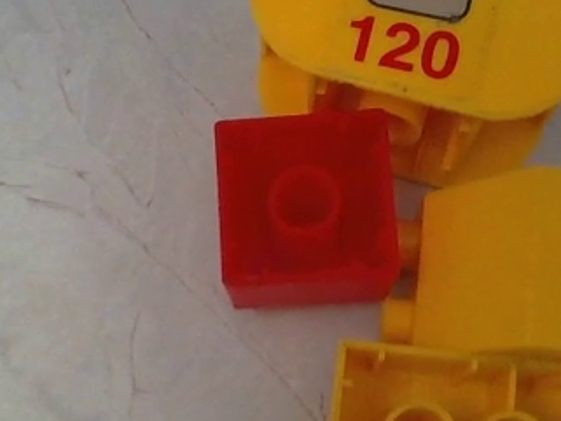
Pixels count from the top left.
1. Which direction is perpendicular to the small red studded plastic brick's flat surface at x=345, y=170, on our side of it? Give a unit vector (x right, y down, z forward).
x=-0.11, y=-0.26, z=-0.96
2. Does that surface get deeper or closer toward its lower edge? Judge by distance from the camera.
Closer.
